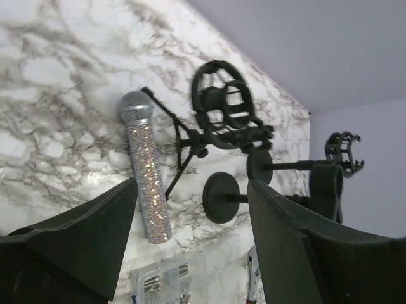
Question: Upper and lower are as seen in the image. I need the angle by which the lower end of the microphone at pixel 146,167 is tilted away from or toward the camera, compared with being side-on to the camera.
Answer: Away from the camera by 9 deg.

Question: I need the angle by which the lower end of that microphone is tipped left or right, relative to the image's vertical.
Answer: Right by 10 deg.

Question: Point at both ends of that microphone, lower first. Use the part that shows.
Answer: 160,243 and 132,91

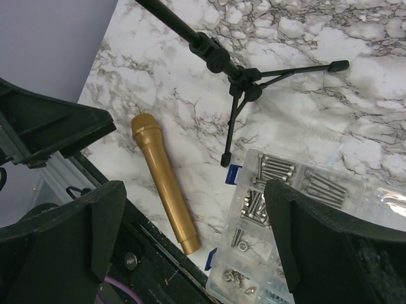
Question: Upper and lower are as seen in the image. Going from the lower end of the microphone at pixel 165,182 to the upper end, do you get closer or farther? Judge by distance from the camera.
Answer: Farther.

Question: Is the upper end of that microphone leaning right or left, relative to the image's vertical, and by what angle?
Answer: Left by 20 deg.

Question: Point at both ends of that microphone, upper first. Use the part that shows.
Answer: 141,114 and 191,253

